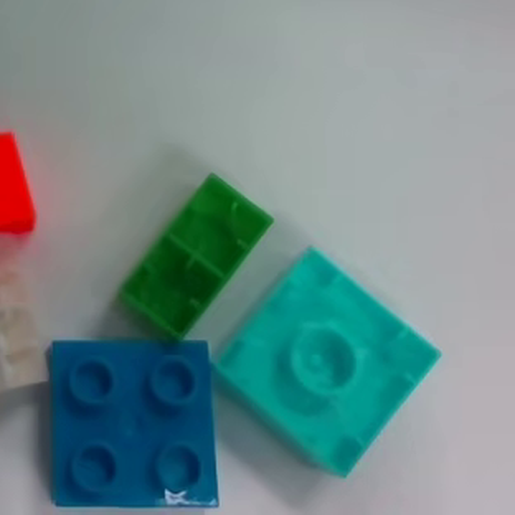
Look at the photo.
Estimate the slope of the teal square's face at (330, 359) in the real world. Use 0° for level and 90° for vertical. 3 deg
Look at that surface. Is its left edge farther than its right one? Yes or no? No
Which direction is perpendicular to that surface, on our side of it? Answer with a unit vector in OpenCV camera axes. [0.20, -0.19, -0.96]
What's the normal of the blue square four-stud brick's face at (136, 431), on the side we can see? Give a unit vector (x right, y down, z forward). [0.23, -0.18, -0.96]
